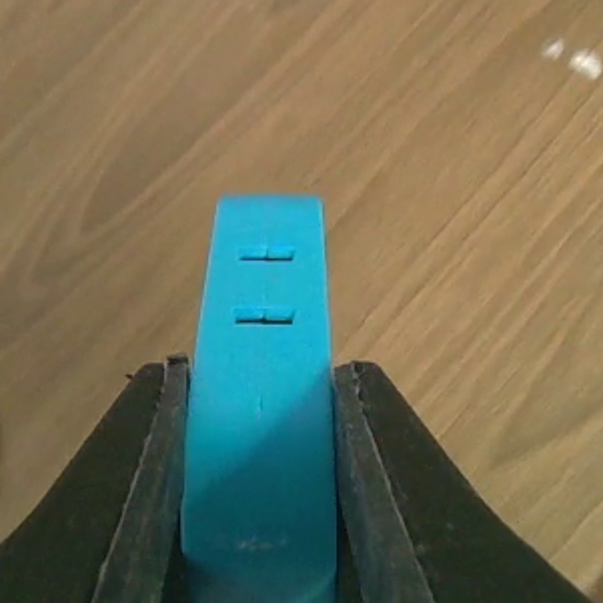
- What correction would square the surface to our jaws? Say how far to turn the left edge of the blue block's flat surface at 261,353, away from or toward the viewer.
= Turn it toward the viewer by 1°.
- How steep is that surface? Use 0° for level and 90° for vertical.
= 44°.
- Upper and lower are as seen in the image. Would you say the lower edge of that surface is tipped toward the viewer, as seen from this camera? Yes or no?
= Yes.
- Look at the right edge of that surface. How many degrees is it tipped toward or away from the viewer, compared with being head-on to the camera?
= Toward by 2°.
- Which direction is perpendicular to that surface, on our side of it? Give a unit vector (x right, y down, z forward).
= (0.00, -0.73, -0.68)
